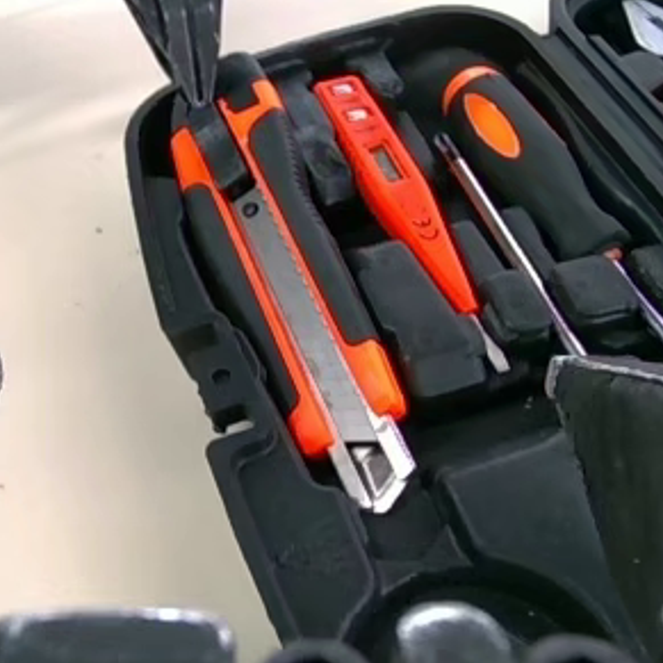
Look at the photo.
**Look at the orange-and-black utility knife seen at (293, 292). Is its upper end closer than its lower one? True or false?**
False.

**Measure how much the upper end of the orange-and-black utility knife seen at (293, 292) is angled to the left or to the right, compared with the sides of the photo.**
22 deg to the left.

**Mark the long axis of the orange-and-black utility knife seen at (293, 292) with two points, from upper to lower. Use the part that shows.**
(202, 70) and (383, 511)

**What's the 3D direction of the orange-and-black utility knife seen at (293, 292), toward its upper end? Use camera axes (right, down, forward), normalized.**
(-0.34, -0.81, 0.47)

